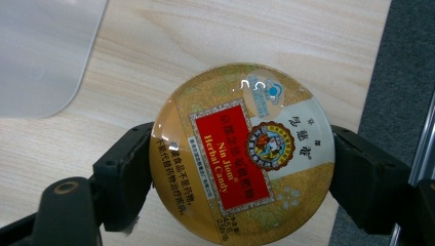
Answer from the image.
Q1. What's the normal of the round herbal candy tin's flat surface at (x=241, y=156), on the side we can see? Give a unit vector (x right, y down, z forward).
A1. x=0.00, y=-0.02, z=-1.00

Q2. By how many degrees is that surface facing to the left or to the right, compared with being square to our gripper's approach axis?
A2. 0°.

